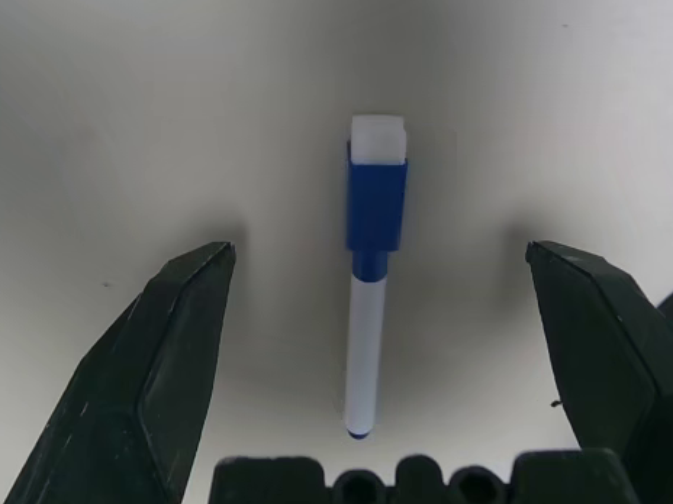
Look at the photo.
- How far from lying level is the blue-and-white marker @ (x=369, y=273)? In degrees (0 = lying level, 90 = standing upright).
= 3 degrees
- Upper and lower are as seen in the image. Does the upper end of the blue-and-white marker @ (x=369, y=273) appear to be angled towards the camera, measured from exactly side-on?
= yes
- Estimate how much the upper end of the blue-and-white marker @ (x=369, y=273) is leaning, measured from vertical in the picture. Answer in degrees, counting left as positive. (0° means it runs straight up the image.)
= -4
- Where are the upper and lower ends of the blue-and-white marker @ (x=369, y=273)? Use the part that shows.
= (x=379, y=115) and (x=358, y=438)
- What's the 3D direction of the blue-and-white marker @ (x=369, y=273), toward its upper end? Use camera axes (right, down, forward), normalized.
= x=0.01, y=-0.73, z=-0.68
